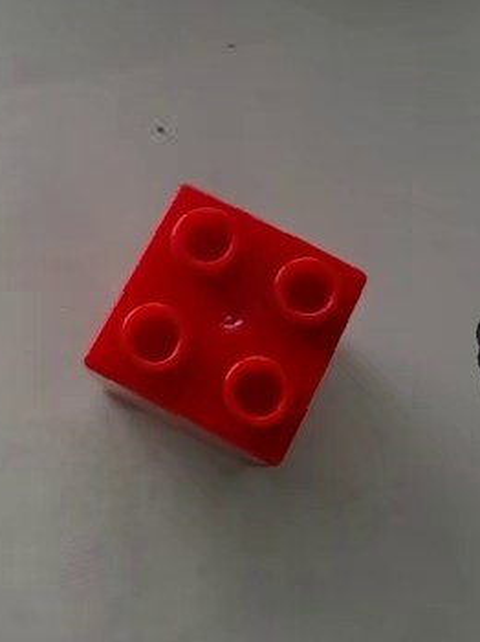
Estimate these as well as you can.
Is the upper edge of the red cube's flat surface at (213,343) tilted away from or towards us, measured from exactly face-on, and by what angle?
8 deg away from us
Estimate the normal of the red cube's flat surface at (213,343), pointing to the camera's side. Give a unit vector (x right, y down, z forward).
(0.04, -0.17, -0.98)
